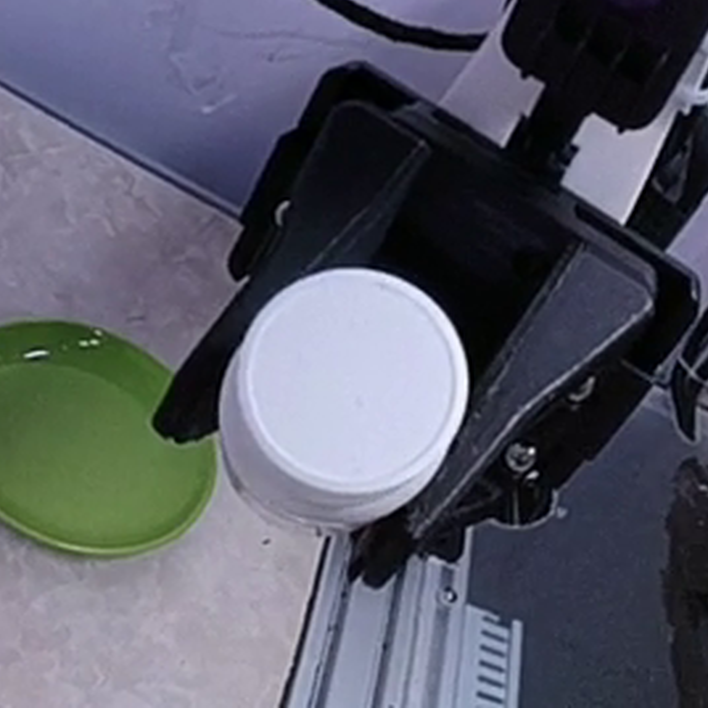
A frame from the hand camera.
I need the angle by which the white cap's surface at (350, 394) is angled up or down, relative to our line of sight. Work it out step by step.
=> Normal (right, down, forward): x=0.12, y=-0.25, z=-0.96
Result: 12 degrees up
